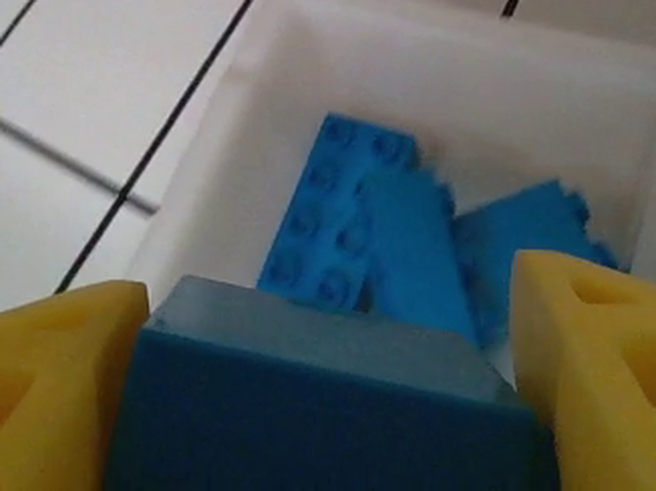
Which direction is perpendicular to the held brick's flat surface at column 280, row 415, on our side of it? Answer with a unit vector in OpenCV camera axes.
x=-0.02, y=0.12, z=-0.99
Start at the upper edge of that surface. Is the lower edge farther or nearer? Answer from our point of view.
Farther.
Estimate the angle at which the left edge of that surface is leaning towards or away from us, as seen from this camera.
Away from us by 5 deg.
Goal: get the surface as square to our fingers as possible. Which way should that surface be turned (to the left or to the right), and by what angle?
Turn it to the right by 3 deg.
